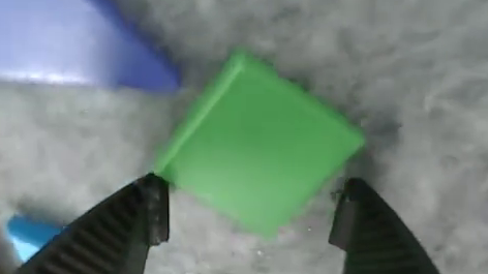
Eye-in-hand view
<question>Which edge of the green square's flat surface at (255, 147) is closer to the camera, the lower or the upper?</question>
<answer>Upper</answer>
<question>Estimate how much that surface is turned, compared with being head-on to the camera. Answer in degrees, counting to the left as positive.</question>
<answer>-2</answer>
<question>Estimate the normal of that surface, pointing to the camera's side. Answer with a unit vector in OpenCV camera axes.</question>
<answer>[0.01, 0.50, -0.86]</answer>
